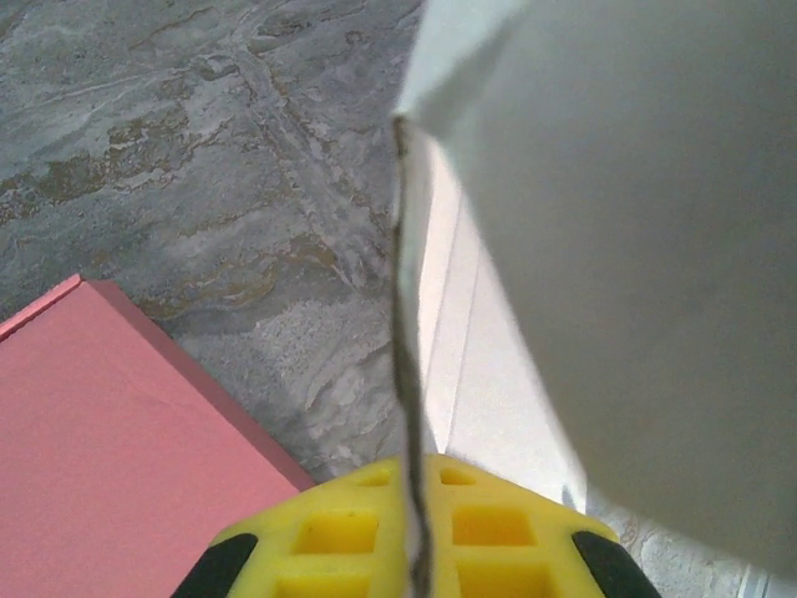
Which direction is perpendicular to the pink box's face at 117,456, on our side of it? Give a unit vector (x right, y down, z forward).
(0.24, -0.30, -0.92)

